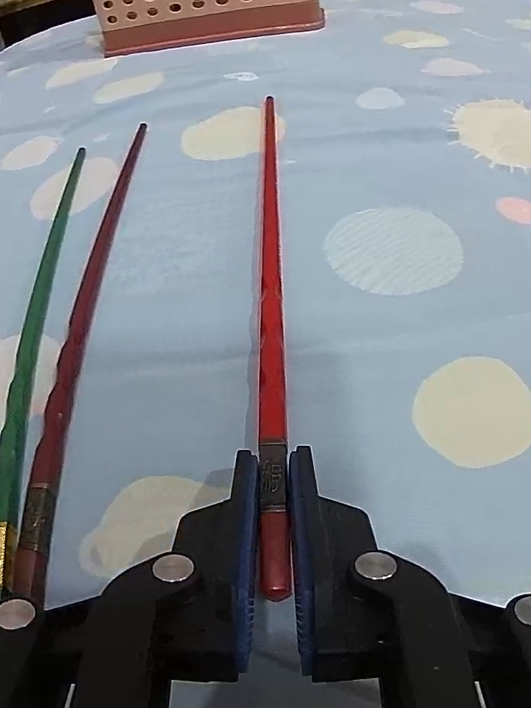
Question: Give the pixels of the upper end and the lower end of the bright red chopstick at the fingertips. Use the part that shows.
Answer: (268,96) and (275,601)

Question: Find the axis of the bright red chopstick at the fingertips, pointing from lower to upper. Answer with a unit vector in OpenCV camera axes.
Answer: [0.00, -0.77, 0.63]

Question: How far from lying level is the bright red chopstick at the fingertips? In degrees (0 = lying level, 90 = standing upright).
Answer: 2°.

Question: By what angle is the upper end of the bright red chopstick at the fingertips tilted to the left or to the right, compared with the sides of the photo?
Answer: 1° to the left.

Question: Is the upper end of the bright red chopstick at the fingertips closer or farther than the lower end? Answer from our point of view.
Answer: Farther.

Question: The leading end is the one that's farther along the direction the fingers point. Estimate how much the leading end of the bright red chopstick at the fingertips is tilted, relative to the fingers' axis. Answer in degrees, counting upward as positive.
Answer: 34

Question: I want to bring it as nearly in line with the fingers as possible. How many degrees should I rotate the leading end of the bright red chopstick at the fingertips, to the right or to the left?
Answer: Turn it 1° to the right.

